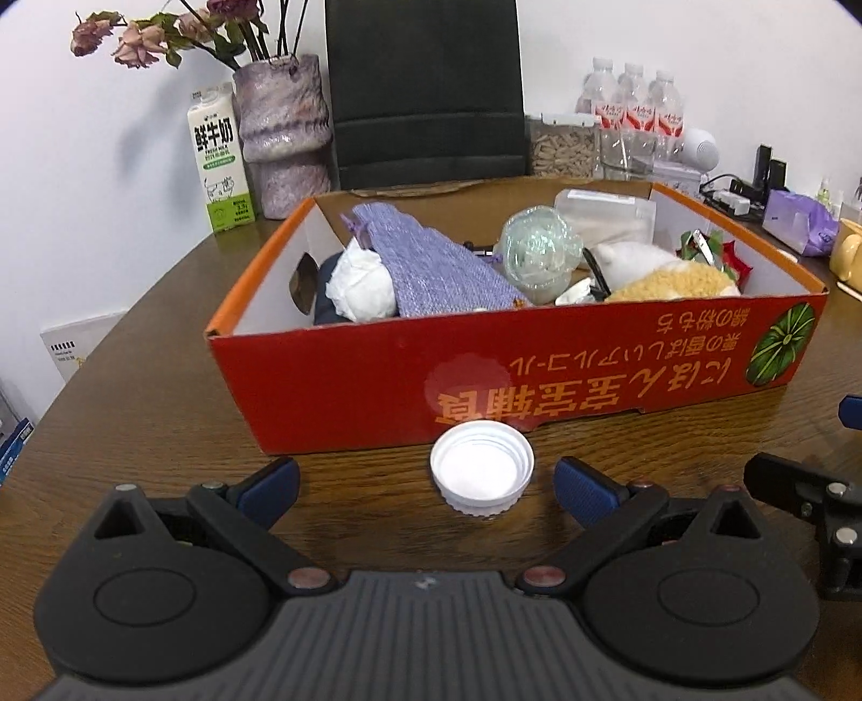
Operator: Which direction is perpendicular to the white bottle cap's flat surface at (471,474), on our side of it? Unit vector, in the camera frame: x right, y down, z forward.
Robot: x=-0.05, y=-0.74, z=-0.67
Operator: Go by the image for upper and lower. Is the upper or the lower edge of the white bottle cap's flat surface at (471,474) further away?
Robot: upper
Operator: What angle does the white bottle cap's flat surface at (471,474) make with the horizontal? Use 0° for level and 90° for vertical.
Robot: 6 degrees
